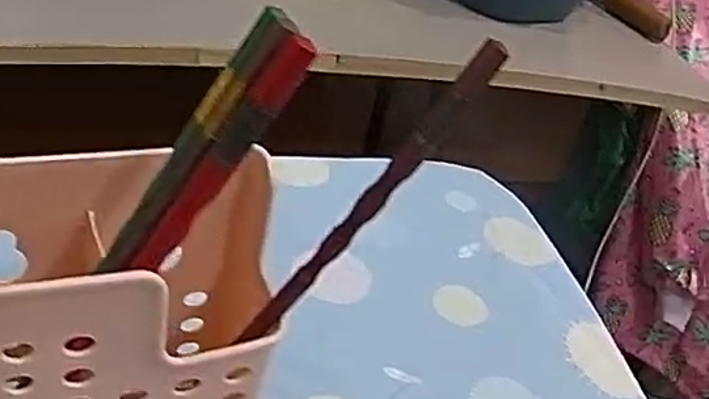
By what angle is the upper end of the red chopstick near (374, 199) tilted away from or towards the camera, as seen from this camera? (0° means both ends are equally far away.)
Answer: Towards by 15 degrees
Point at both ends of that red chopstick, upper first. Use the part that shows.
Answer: (501, 44) and (238, 349)
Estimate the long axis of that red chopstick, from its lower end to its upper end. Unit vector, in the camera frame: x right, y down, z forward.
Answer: [0.64, -0.72, -0.26]
